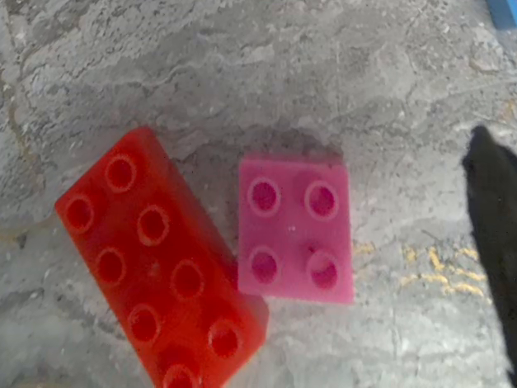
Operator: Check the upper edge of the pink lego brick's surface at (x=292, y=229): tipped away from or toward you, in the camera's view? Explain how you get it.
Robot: Normal (right, down, forward): x=-0.07, y=0.15, z=-0.99
Result: Toward me.
